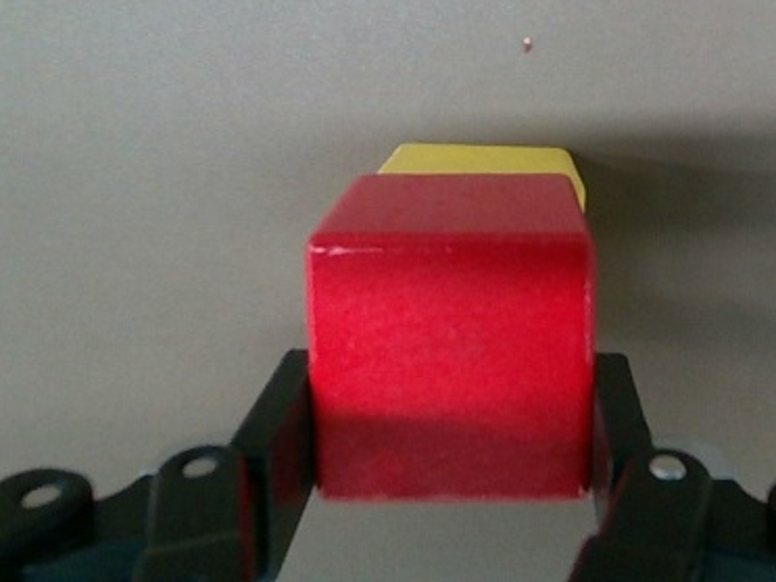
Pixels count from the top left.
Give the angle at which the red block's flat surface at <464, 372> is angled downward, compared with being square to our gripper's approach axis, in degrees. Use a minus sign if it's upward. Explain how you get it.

Normal (right, down, forward): x=-0.15, y=0.35, z=-0.92
Fingers: x=0.14, y=-0.32, z=0.94
Result: 2

